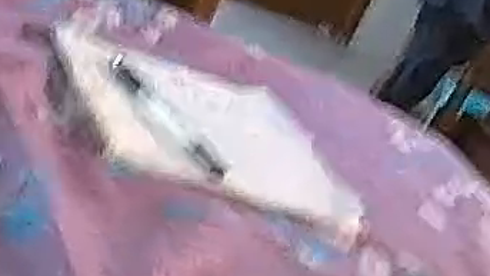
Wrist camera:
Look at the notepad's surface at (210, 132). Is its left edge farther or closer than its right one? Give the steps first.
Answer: Normal (right, down, forward): (0.45, -0.84, -0.31)
Result: Closer
